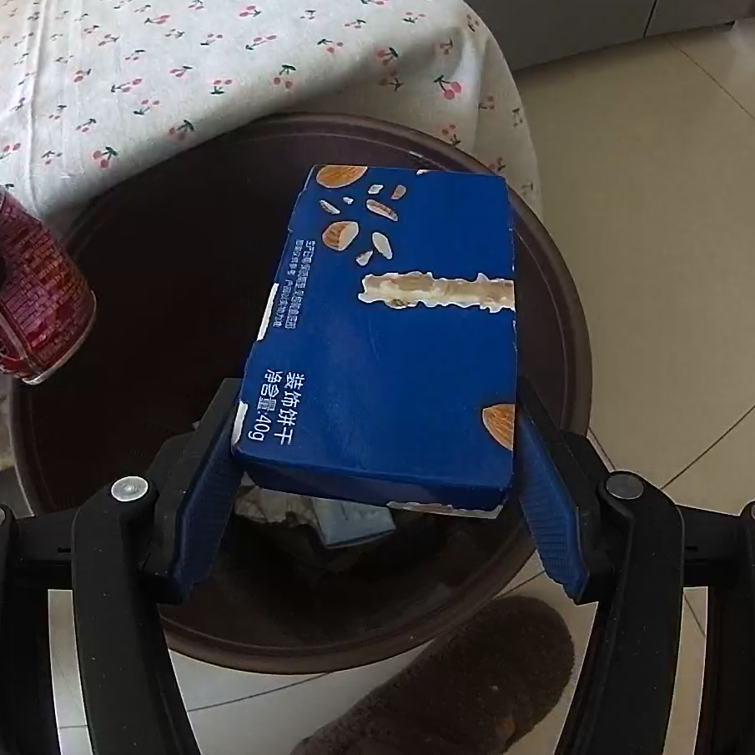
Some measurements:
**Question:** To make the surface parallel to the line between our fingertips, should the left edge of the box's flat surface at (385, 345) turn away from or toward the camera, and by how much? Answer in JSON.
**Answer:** {"turn": "none", "degrees": 0}

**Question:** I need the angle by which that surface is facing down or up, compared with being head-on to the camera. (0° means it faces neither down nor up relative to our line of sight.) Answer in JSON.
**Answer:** {"direction": "up", "degrees": 30}

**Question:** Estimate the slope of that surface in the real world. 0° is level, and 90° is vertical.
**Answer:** 10 degrees

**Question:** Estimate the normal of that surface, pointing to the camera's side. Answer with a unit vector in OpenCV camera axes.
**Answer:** x=0.00, y=-0.45, z=-0.89

